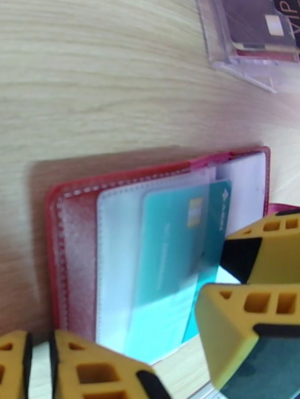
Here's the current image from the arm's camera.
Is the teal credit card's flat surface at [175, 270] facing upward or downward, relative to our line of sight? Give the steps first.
Normal (right, down, forward): x=0.63, y=0.22, z=-0.75
Result: Down
